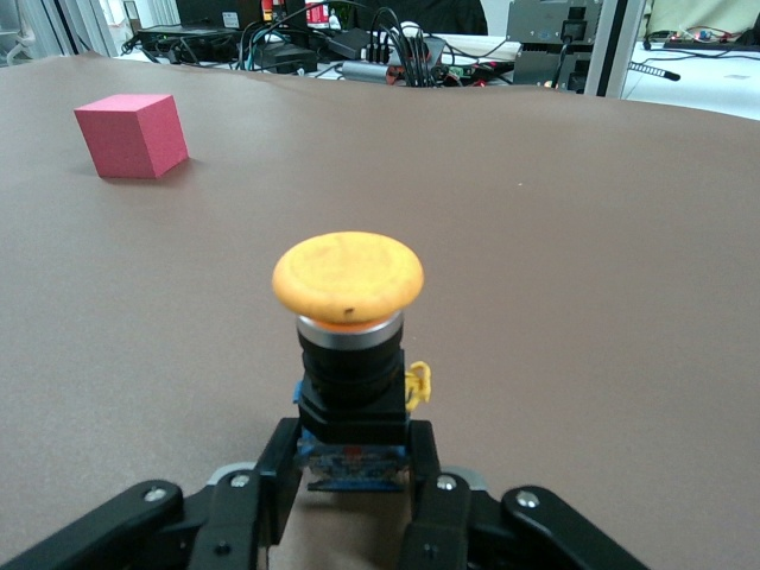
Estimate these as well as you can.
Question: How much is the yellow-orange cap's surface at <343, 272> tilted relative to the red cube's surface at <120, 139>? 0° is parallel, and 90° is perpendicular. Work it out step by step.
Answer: Normal (right, down, forward): [-0.01, -0.82, -0.58]
Other normal: [-0.17, 0.57, -0.80]
Result: 90 degrees

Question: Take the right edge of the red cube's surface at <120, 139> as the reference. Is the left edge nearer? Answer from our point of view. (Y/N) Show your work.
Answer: Normal (right, down, forward): [-0.17, 0.57, -0.80]
Result: N

